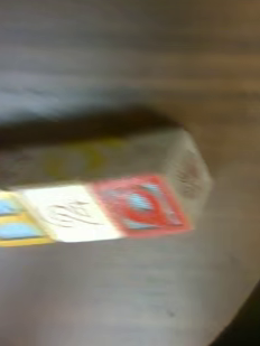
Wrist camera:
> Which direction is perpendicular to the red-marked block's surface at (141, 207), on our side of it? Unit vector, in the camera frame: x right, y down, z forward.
[-0.41, 0.60, -0.68]
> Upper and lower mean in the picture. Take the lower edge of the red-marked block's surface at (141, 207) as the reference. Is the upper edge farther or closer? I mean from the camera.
Closer.
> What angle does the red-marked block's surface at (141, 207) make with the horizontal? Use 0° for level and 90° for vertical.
1 deg.
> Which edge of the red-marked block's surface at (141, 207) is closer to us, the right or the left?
The right edge.
